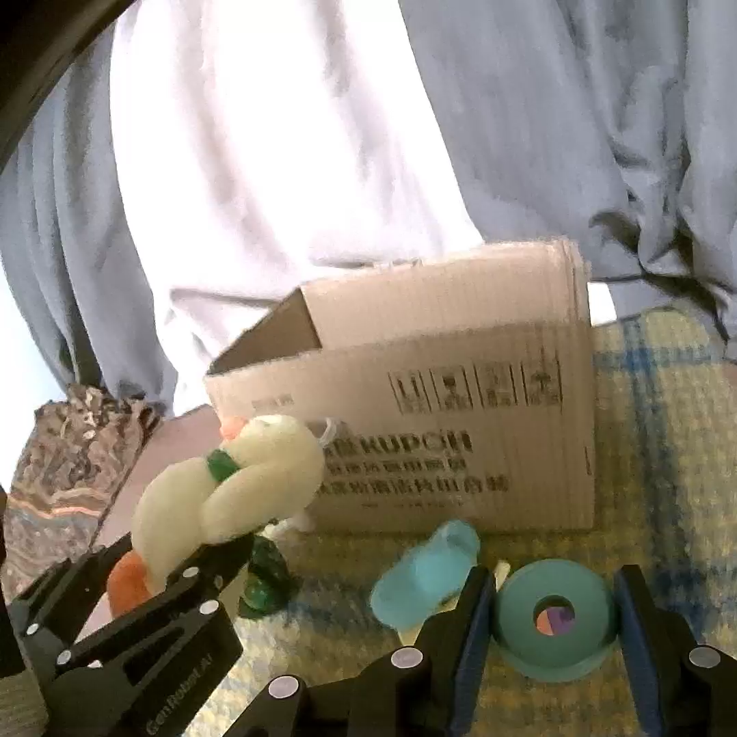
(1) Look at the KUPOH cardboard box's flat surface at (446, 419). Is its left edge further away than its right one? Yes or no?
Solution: Yes
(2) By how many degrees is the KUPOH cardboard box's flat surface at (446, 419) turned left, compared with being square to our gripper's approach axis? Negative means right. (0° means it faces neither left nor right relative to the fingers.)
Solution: 1
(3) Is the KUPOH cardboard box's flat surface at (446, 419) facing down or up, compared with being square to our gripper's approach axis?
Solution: Down
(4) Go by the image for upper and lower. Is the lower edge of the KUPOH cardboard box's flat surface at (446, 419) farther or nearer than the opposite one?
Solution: Farther
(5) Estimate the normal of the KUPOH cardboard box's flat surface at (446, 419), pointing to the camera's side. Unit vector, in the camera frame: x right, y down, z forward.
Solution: x=-0.34, y=0.55, z=-0.76
